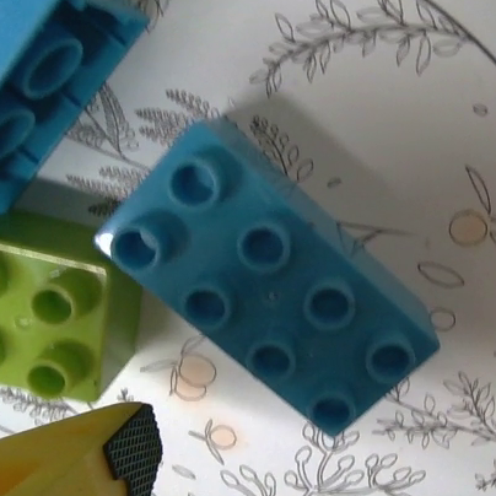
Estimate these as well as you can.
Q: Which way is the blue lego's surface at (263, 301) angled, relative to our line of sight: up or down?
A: Down.
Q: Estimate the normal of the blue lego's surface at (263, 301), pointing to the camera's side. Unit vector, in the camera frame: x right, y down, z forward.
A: [-0.18, 0.25, -0.95]
